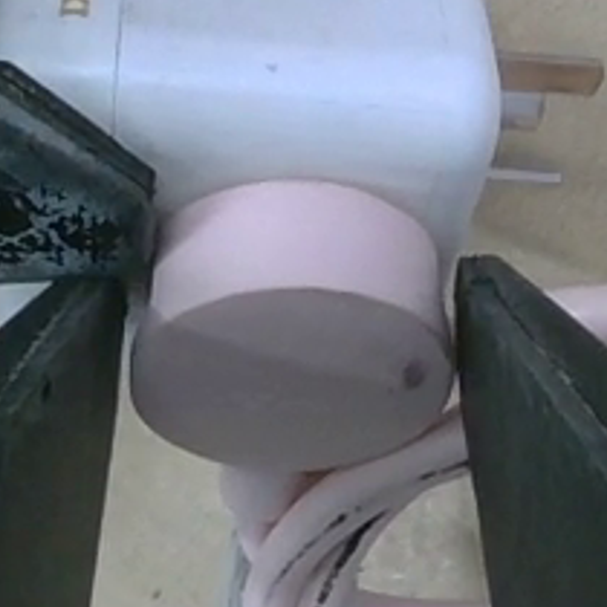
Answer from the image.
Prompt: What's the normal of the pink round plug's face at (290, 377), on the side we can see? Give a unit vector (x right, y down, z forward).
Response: x=0.01, y=0.71, z=-0.70

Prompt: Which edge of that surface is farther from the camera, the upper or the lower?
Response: Lower.

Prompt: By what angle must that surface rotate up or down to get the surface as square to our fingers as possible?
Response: Turn it down by 12 degrees.

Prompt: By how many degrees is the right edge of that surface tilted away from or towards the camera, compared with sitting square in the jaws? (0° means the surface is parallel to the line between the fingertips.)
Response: Away by 1 degree.

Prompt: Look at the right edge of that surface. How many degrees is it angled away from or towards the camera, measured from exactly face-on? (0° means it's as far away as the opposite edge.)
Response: 0 degrees.

